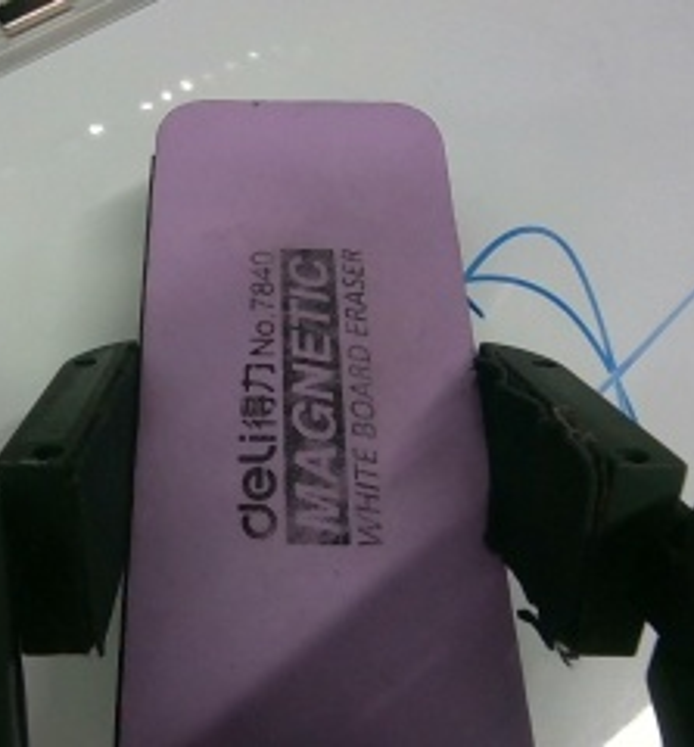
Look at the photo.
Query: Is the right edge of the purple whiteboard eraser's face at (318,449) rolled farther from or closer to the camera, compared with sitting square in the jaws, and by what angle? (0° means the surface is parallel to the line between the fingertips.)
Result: Farther from the camera by 1°.
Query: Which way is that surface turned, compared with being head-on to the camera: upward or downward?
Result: Upward.
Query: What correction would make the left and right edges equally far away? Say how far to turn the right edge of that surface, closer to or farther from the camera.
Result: Turn it closer to the camera by 7°.
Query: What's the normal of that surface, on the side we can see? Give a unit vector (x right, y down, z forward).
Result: [0.16, -0.36, -0.92]
